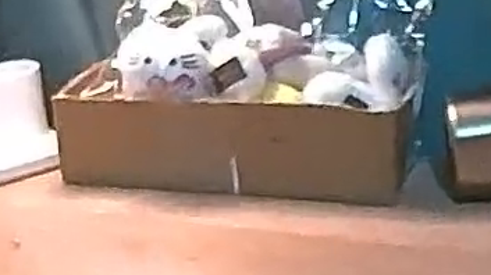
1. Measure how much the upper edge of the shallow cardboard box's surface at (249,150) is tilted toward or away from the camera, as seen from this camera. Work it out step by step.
Normal (right, down, forward): [-0.32, 0.36, -0.88]
Result: Toward the camera by 23 deg.
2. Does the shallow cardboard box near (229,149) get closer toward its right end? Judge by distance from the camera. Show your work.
Ends: right (409,167); left (50,133)
Axis, left to right (right, down, forward): [0.95, 0.10, -0.31]
Result: Yes.
